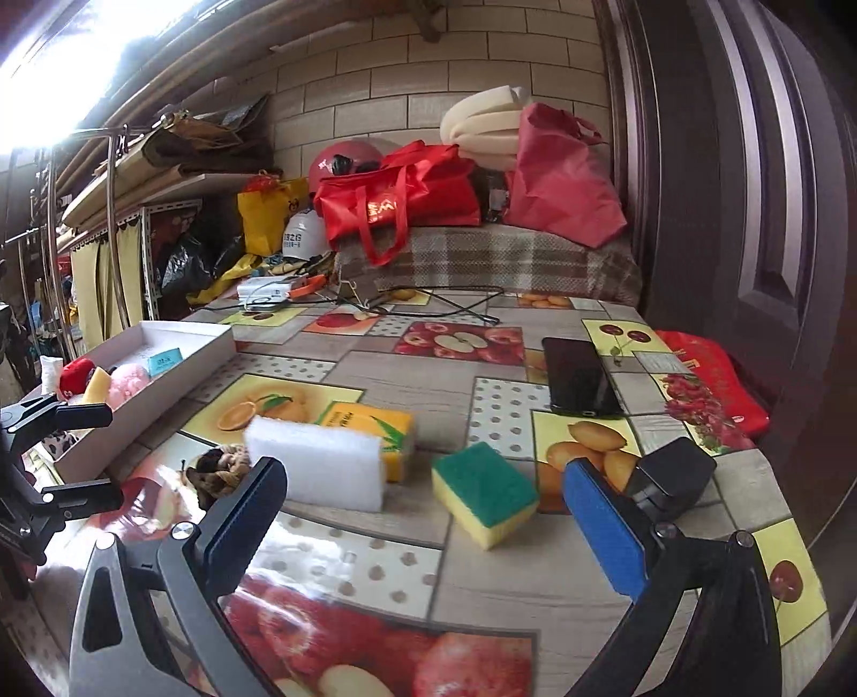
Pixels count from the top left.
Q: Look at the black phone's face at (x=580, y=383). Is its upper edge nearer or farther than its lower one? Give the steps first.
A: Normal (right, down, forward): (-0.04, -0.90, -0.44)
Result: Farther
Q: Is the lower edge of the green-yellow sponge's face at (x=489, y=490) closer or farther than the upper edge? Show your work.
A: Normal (right, down, forward): (-0.02, -0.91, -0.42)
Result: Closer
